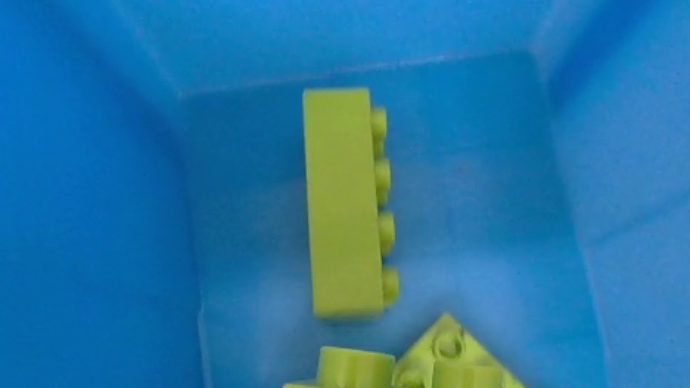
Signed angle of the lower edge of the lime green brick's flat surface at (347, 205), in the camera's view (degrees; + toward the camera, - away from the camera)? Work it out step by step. Normal (right, down, forward): x=-0.02, y=-0.25, z=-0.97
Result: 13
